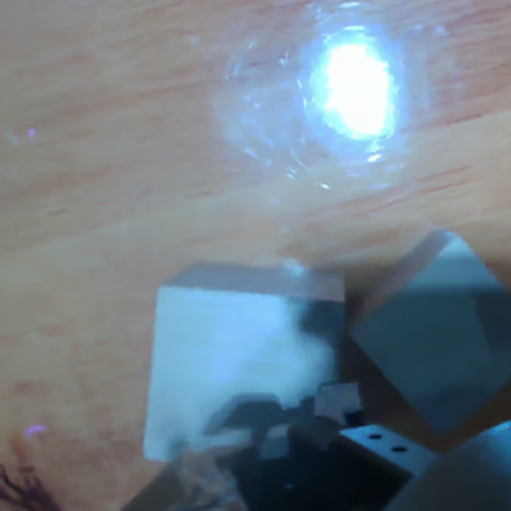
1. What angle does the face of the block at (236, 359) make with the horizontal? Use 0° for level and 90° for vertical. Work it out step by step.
Normal (right, down, forward): x=-0.11, y=0.06, z=-0.99
Up: x=-0.09, y=0.08, z=-0.99
Result: 2°
